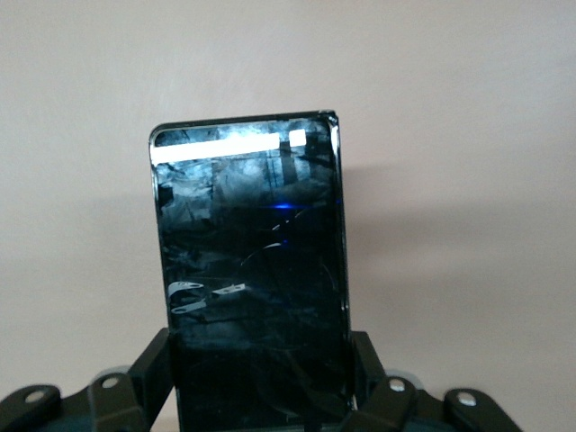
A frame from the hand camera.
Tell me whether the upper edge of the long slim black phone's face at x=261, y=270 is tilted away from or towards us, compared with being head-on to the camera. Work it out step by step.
Normal (right, down, forward): x=-0.03, y=0.08, z=-1.00
Result: Towards.
